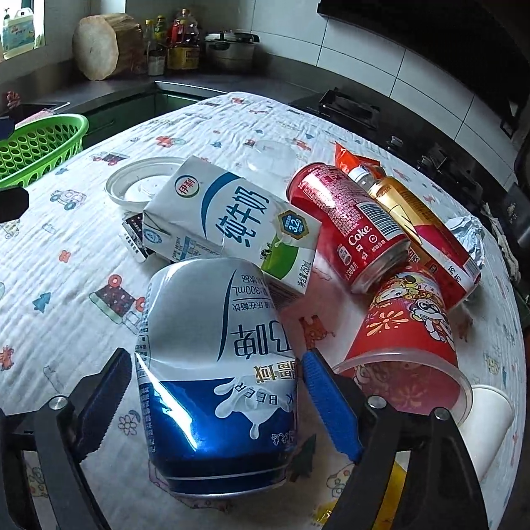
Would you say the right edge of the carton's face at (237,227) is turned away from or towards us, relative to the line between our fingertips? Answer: Away from us.
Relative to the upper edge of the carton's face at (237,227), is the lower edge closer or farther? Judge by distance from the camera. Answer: Closer.
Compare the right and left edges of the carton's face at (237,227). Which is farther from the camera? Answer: The right edge.
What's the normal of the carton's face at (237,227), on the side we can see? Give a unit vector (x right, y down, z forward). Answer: (0.41, -0.45, -0.79)
